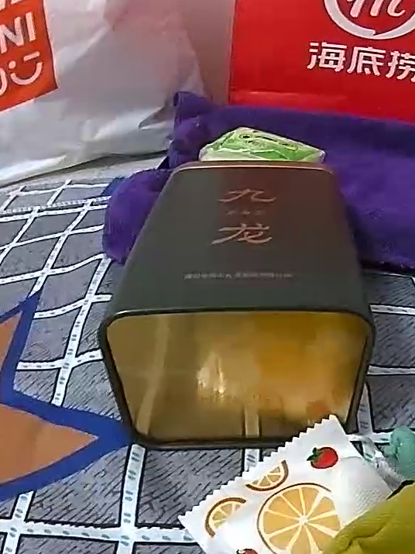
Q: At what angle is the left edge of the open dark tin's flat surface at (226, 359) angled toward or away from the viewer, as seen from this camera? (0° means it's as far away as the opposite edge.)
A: Away from the viewer by 7°
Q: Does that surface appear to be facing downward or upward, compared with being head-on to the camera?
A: Downward
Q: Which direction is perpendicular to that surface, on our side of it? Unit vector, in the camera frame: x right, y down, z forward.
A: [-0.13, 0.57, -0.81]
